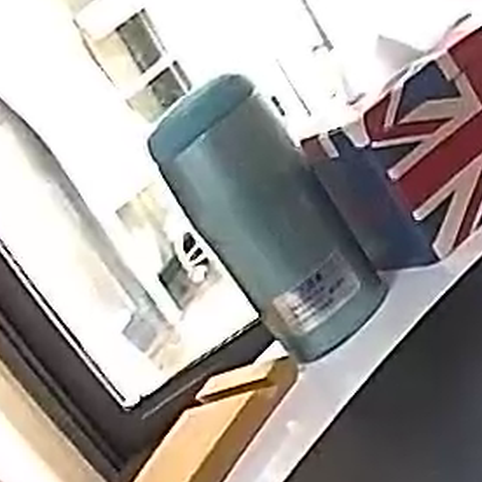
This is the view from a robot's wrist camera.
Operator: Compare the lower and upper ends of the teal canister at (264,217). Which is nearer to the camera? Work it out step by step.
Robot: Ends: upper (183,96); lower (349,336)
Axis, lower to upper (right, down, forward): (-0.61, -0.77, -0.17)
Result: Upper.
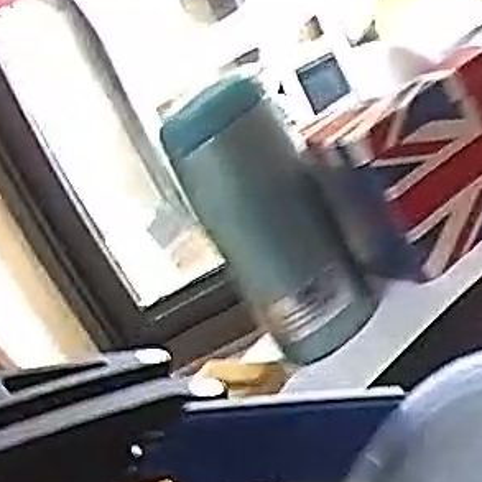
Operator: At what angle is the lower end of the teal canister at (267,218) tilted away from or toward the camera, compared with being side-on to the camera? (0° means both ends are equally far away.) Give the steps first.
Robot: Ends: lower (335,347); upper (207,86)
Axis, upper to lower (right, down, forward): (0.50, 0.83, 0.23)
Result: Away by 14 degrees.
